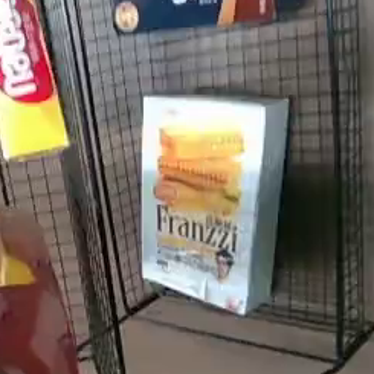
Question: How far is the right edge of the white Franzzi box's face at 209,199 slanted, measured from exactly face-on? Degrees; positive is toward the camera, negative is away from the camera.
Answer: 32

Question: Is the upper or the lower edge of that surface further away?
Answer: Lower

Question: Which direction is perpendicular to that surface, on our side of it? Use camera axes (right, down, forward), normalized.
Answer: (-0.54, 0.25, -0.80)

